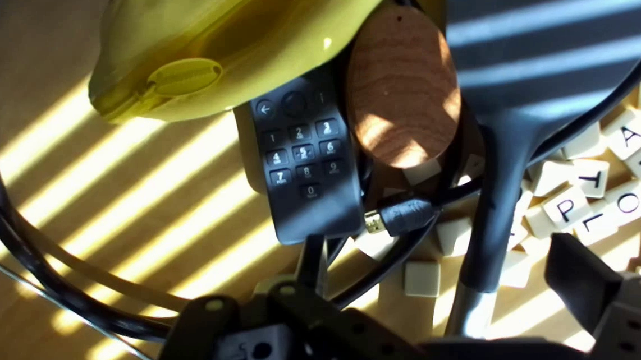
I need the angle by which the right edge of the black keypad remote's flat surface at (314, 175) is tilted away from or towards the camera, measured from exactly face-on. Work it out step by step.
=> Normal (right, down, forward): [-0.21, 0.08, -0.97]
Result: Towards the camera by 13°.
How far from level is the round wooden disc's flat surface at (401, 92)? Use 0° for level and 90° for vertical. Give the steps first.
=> Normal (right, down, forward): [0.09, 0.09, -0.99]
Up: [-0.19, 0.11, -0.98]
Result: 16°.
